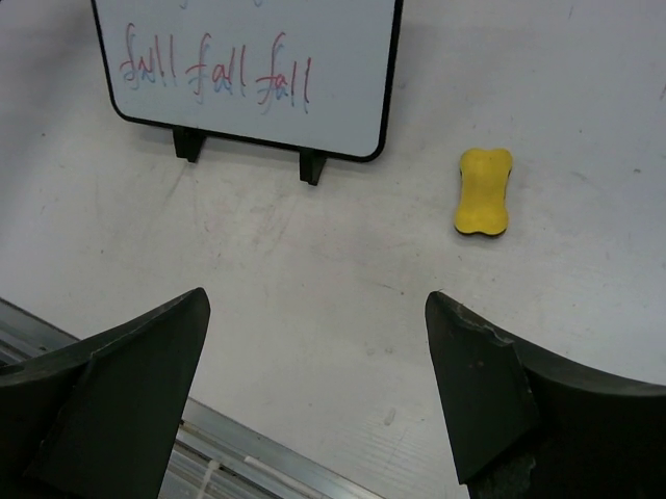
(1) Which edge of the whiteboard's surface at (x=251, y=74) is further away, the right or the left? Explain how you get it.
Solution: Normal (right, down, forward): x=-0.43, y=0.40, z=-0.81
Result: Left.
